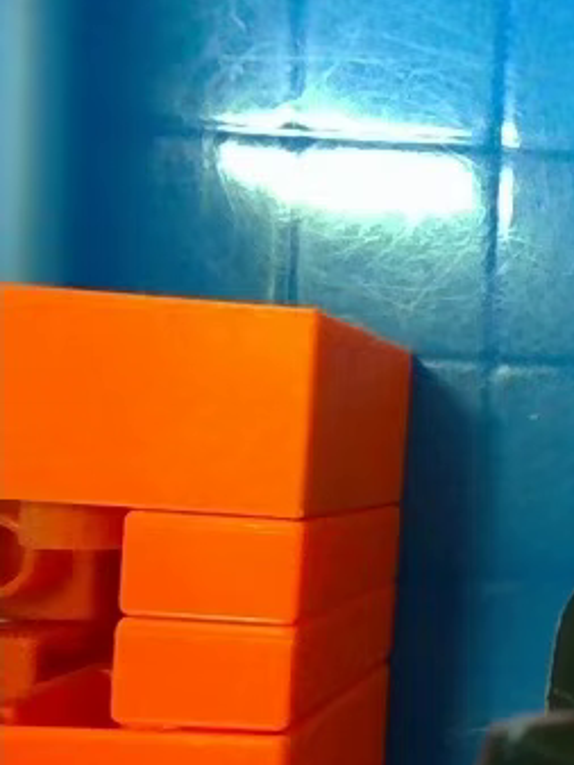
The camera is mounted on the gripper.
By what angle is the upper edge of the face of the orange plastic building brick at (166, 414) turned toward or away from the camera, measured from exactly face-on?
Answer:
3 degrees away from the camera.
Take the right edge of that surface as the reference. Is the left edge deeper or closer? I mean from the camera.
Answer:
Deeper.
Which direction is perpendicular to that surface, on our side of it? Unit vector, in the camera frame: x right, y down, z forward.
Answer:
[-0.33, -0.09, -0.94]
